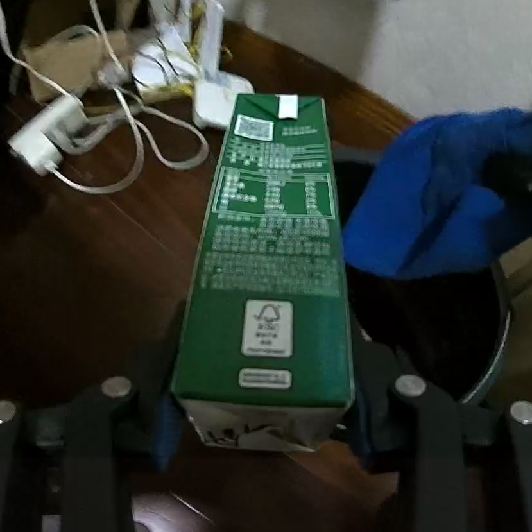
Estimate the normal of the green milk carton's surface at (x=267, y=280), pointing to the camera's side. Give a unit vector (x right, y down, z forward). x=0.01, y=-0.62, z=-0.79
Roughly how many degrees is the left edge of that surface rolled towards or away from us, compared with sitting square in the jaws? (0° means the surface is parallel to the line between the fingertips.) Away by 1°
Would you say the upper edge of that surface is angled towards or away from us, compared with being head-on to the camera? Away
